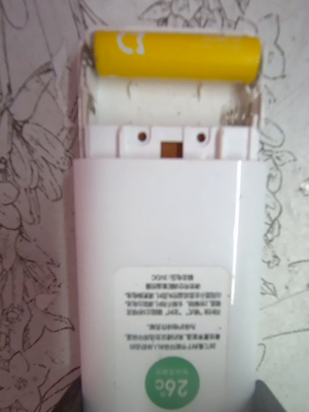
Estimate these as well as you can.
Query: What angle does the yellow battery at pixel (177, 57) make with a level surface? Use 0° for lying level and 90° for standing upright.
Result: 3 degrees.
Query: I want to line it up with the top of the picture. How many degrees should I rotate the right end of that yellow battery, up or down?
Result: Turn it up by 2 degrees.
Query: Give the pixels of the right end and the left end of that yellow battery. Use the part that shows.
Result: (262, 59) and (93, 54)
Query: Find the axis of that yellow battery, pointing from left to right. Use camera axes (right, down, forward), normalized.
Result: (1.00, 0.01, -0.02)
